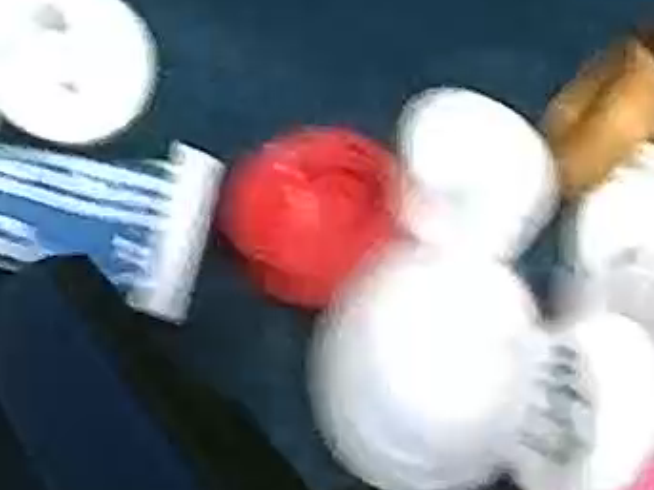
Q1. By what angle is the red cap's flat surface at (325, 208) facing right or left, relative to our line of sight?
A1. right by 2°

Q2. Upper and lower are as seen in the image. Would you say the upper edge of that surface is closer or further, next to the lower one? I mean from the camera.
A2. further

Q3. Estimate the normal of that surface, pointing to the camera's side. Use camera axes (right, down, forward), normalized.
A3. [0.03, -0.55, -0.83]

